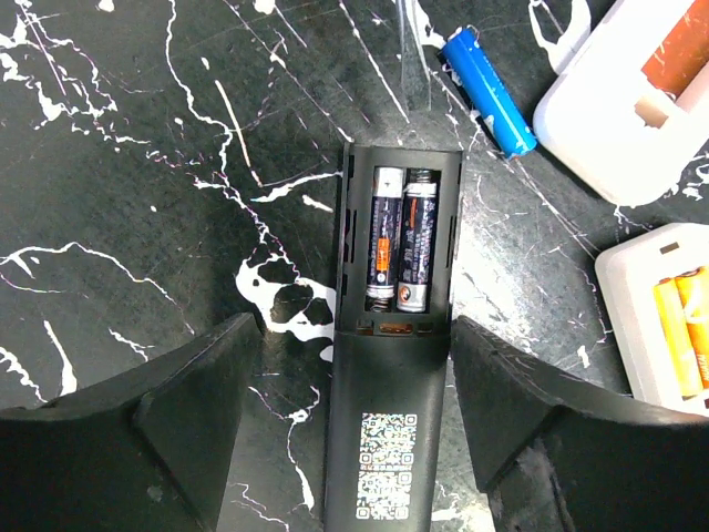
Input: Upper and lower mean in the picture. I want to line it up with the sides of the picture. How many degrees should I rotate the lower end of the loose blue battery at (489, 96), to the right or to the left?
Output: Turn it to the left by 31 degrees
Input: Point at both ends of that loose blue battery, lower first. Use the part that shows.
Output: (524, 154) and (453, 36)
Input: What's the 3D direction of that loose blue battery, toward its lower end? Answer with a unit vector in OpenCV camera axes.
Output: (0.56, 0.82, 0.13)
